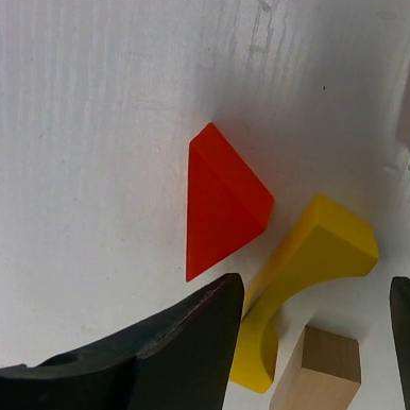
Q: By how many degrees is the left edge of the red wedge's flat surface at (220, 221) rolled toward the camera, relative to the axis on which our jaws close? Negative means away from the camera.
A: 4
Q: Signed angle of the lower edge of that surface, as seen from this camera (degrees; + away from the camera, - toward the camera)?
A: 22
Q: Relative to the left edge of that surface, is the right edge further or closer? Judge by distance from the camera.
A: closer
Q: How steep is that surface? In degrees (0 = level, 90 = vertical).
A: 4°
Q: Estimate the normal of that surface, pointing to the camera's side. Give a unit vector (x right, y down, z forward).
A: x=-0.21, y=0.34, z=-0.92
